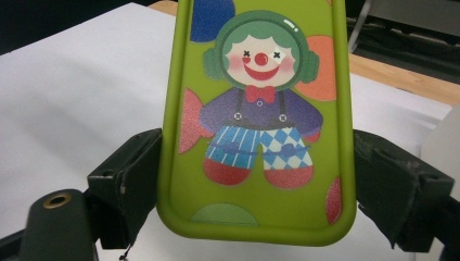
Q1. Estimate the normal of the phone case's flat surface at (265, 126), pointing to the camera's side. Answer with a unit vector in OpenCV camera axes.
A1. (-0.04, -0.18, -0.98)

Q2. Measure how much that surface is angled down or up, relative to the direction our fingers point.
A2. Up by 28 degrees.

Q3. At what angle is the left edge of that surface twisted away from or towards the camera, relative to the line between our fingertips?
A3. Away from the camera by 3 degrees.

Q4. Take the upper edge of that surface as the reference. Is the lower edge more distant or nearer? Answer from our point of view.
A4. Nearer.

